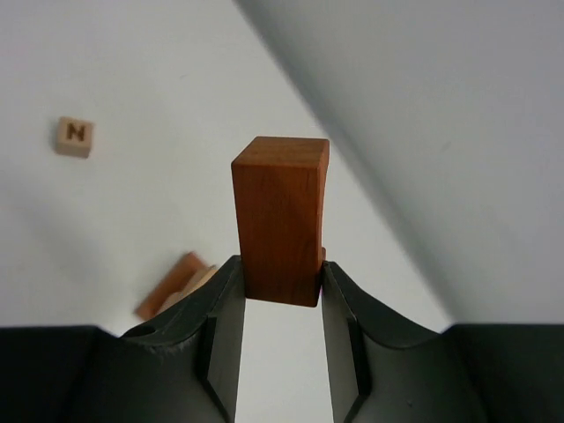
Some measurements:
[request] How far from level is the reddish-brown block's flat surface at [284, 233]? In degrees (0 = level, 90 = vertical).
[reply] 63 deg
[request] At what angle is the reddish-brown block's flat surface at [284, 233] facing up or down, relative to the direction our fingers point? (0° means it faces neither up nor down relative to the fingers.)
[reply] Up by 19 deg
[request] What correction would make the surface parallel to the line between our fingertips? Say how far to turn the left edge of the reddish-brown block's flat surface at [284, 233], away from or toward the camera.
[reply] Turn it toward the camera by 11 deg
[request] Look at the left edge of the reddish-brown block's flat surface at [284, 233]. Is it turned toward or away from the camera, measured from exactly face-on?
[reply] Away
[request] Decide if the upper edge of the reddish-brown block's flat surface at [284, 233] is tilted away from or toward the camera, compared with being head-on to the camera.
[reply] Toward
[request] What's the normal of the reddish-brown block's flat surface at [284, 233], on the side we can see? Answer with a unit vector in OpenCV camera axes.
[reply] (-0.20, 0.48, -0.85)
